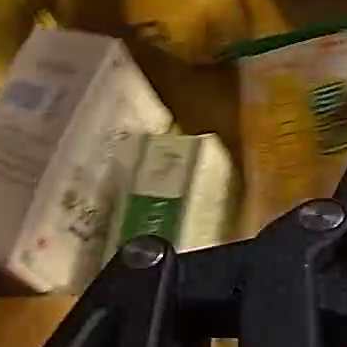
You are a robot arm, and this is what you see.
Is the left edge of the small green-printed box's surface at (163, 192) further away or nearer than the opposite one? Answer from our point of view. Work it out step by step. Normal (right, down, forward): x=-0.41, y=-0.48, z=-0.77
Result: further away
